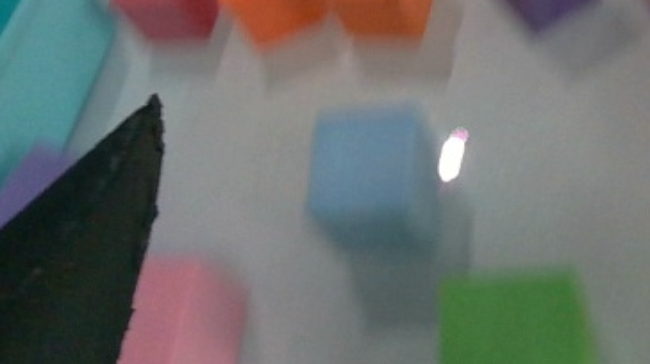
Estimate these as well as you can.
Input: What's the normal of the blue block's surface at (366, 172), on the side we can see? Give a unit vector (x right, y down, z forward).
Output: (-0.37, -0.44, -0.82)
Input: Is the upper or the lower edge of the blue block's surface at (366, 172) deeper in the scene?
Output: the upper edge
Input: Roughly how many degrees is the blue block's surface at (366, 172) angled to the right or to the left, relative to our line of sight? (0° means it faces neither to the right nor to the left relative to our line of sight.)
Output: to the left by 21 deg
